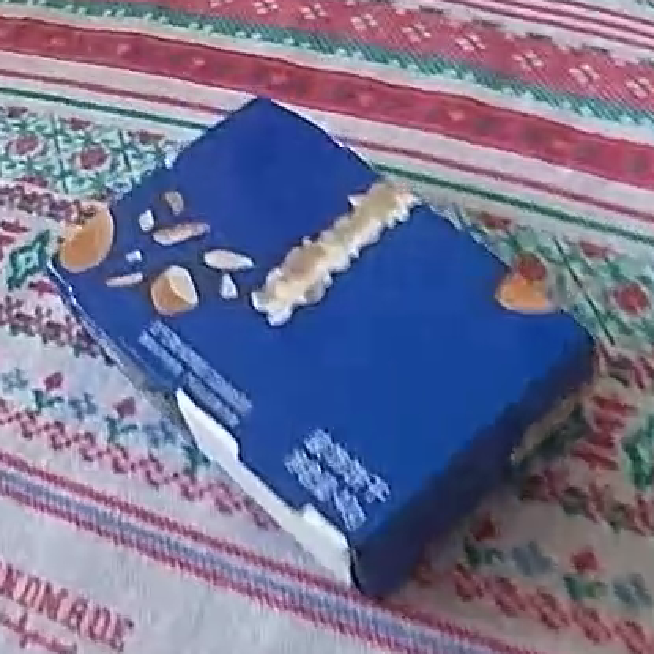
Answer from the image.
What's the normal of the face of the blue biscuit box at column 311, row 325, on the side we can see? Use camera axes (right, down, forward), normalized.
[-0.13, -0.56, -0.82]
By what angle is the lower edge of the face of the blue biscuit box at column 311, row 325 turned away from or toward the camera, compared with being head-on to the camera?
35° toward.
